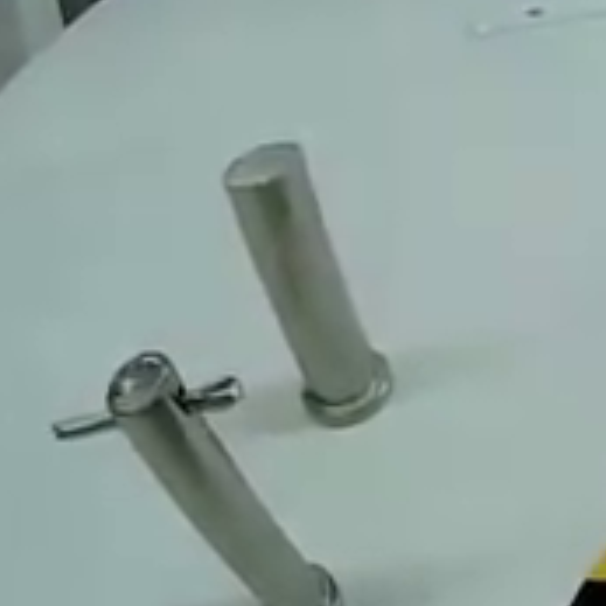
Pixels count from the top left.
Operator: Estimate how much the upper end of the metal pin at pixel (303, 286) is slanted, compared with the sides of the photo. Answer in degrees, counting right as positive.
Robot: -21
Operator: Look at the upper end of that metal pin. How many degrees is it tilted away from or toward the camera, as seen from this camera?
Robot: 31° toward
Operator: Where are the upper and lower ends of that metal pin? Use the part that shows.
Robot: (256, 148) and (361, 420)
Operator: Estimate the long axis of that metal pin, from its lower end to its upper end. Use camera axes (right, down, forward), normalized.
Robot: x=-0.33, y=-0.79, z=-0.52
